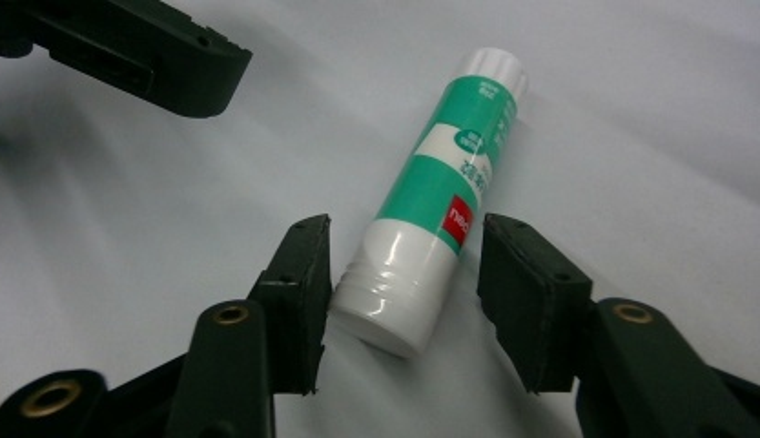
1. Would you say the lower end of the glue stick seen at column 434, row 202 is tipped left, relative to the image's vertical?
yes
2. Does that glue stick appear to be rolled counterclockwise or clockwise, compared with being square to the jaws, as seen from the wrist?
clockwise
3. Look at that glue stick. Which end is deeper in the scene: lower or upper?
the upper end
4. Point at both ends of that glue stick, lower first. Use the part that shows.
column 370, row 342 and column 502, row 51
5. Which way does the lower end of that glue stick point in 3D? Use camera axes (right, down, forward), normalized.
[-0.42, 0.81, -0.41]
